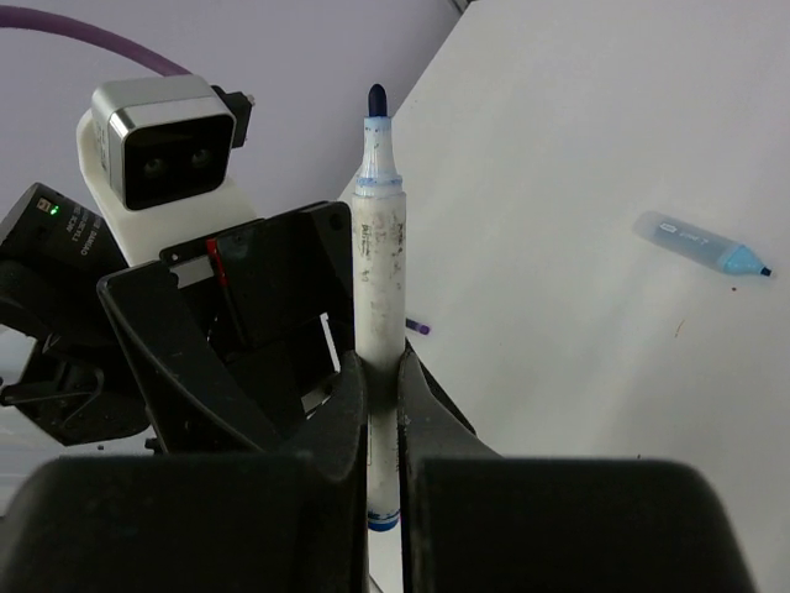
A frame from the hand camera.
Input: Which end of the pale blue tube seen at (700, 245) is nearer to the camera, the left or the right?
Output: right
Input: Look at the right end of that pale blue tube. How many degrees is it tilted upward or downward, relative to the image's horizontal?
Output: down by 22°
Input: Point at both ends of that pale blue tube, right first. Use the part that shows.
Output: (771, 273) and (637, 220)
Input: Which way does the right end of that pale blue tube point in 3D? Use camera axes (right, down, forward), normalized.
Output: x=0.42, y=0.45, z=-0.79
